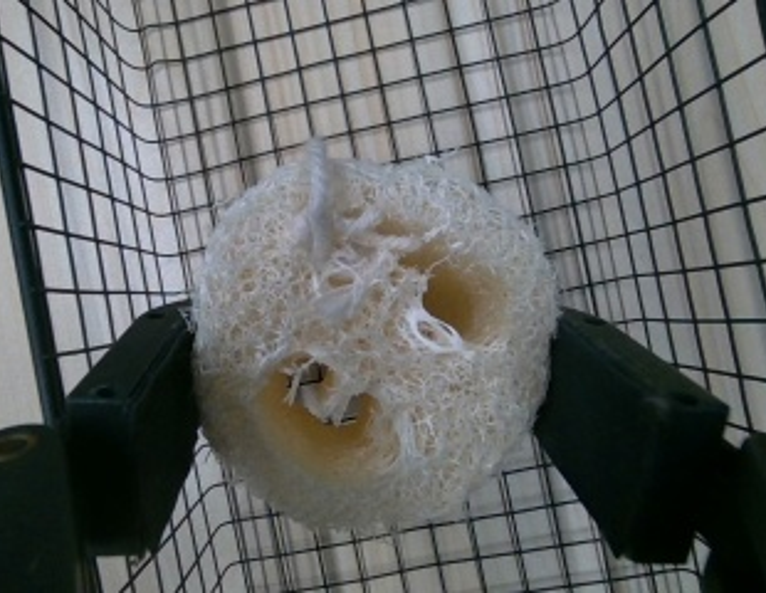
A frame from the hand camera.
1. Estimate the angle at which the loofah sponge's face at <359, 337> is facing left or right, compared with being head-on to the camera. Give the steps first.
Normal (right, down, forward): (0.17, 0.15, -0.97)
Result: right by 8°
